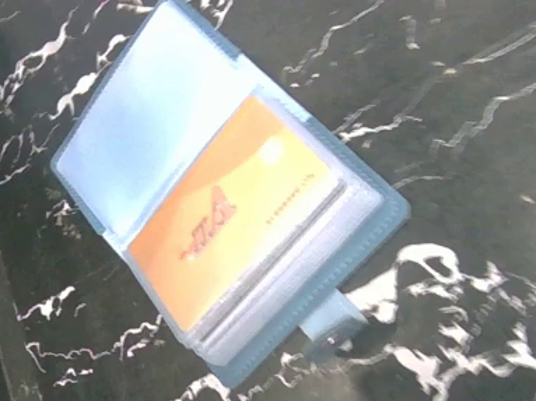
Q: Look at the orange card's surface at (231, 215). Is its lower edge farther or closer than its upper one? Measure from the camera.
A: Closer.
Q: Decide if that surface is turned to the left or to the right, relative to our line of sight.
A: Left.
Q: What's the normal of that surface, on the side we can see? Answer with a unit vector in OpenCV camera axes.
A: x=-0.49, y=-0.27, z=-0.83
